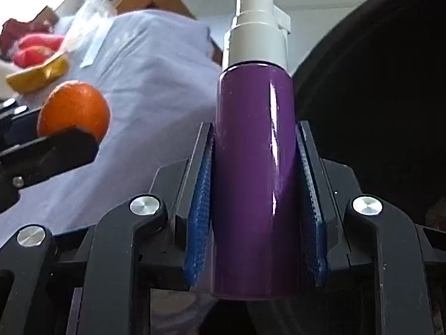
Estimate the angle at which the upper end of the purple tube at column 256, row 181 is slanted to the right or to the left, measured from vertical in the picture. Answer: 0 degrees
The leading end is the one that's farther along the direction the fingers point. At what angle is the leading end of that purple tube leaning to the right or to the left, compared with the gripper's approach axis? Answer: 1 degree right
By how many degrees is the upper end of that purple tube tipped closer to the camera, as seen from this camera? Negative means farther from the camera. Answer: -22
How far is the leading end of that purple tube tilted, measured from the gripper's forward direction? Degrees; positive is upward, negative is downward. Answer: 35
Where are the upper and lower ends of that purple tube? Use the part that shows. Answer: column 256, row 61 and column 255, row 299
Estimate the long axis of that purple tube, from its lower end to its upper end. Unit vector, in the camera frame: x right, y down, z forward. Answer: (0.05, -0.93, 0.37)
